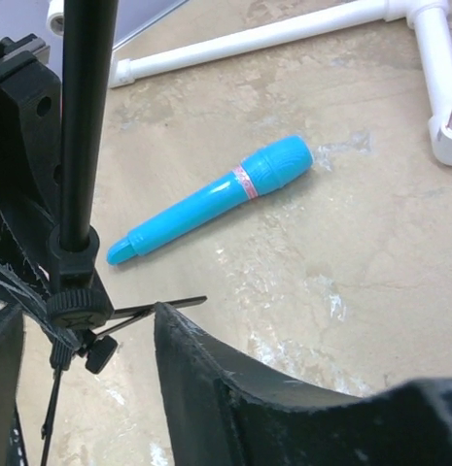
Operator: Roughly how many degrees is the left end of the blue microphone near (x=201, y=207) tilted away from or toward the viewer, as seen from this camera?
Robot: 2 degrees away
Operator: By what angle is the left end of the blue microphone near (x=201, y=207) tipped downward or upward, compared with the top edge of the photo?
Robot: 29 degrees down
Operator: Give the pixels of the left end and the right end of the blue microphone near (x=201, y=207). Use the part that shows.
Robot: (x=107, y=259) and (x=308, y=148)
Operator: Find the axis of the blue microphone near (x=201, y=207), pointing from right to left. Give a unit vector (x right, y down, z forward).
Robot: [-0.88, 0.48, 0.02]
